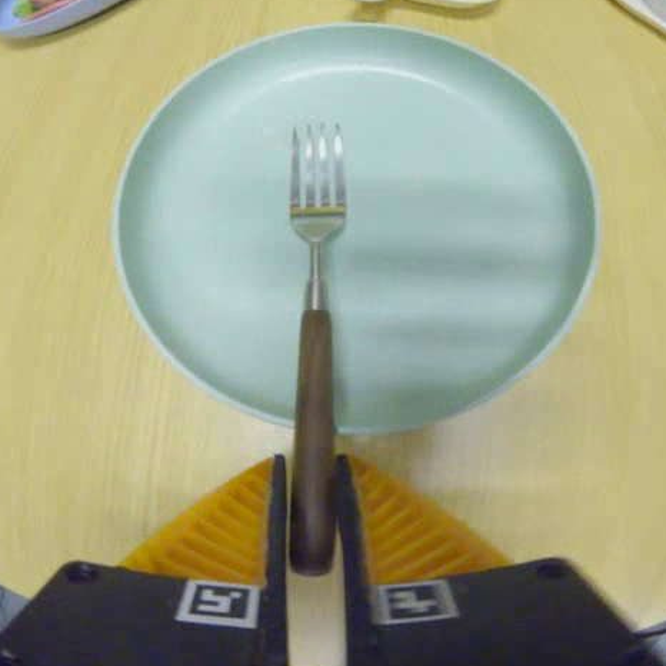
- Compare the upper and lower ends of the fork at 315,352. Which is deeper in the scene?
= upper
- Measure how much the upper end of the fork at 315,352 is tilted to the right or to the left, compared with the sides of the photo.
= 1° right
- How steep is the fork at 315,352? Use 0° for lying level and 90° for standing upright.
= 14°
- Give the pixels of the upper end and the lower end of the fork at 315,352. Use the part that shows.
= 319,124 and 312,575
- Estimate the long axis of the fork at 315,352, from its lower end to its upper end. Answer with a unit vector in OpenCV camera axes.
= x=-0.01, y=-0.91, z=0.41
